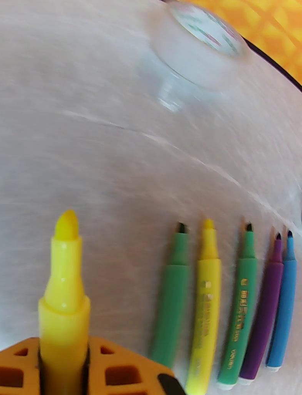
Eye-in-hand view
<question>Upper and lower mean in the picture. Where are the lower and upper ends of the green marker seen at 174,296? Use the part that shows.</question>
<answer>159,367 and 181,223</answer>
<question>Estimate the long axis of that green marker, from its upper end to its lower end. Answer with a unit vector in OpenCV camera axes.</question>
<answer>(-0.07, 0.92, -0.39)</answer>
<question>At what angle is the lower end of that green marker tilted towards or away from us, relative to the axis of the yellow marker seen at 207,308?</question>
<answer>4° towards us</answer>
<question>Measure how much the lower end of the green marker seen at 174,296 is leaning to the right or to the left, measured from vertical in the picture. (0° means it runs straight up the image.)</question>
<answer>9° to the left</answer>
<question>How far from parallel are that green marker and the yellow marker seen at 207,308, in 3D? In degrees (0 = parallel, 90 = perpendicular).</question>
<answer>7°</answer>
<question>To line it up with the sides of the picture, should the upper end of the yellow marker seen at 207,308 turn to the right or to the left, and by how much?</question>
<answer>turn it 4° to the left</answer>
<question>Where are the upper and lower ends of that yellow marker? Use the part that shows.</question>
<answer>207,219 and 194,394</answer>
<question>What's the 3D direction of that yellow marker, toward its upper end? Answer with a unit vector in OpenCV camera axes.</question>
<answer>(-0.04, -0.94, 0.34)</answer>
